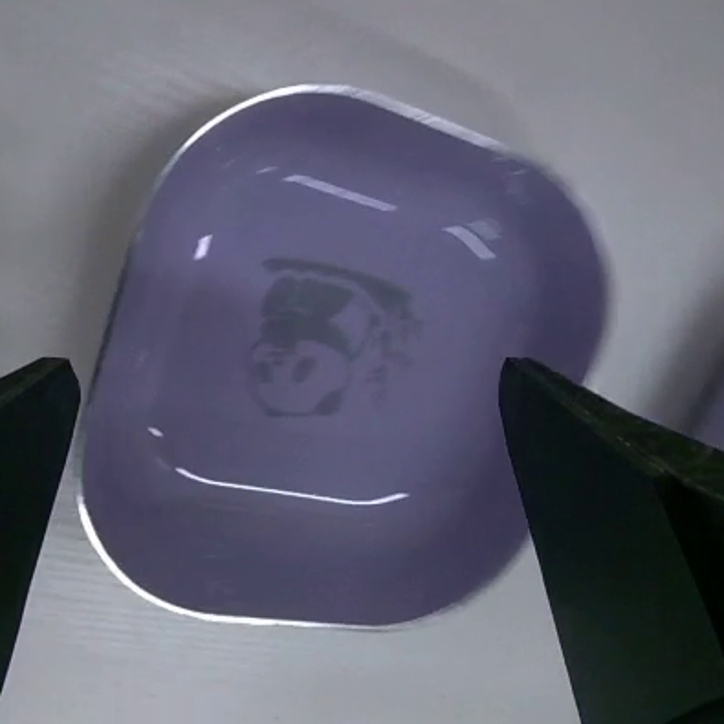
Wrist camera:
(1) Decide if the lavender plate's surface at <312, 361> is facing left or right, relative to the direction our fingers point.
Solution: right
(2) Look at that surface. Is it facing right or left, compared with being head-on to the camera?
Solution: right
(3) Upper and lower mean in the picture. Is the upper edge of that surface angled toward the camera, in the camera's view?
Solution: yes
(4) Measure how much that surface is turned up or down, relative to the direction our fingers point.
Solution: up by 39°
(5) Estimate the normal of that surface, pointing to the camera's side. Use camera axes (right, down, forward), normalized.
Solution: (0.38, 0.28, -0.88)
